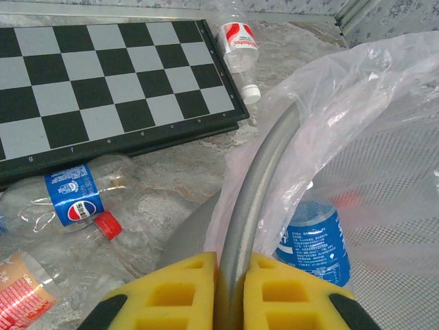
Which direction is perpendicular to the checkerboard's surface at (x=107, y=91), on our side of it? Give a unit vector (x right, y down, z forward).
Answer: [0.35, -0.31, -0.88]
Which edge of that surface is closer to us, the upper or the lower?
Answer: lower
